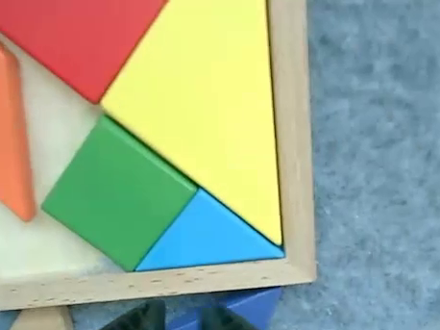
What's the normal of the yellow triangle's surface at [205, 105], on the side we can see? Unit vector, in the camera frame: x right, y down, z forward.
[0.02, 0.18, -0.98]
